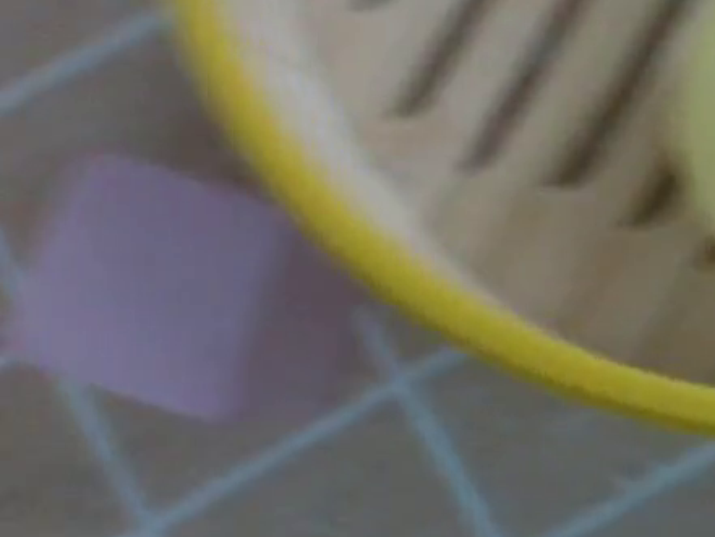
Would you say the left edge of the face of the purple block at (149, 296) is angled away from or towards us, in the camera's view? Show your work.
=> Normal (right, down, forward): x=-0.39, y=-0.12, z=-0.91
Result: Away from us
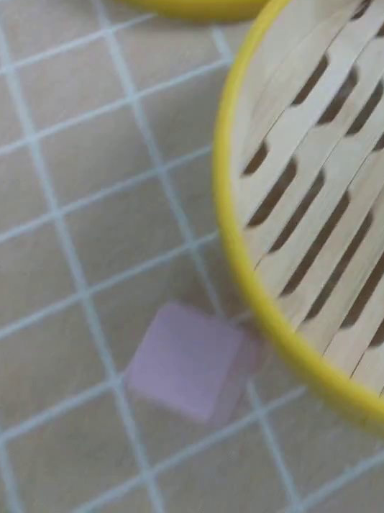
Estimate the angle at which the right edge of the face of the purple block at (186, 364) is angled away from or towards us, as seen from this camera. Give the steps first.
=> Normal (right, down, forward): x=-0.23, y=-0.35, z=-0.91
Result: 14° towards us
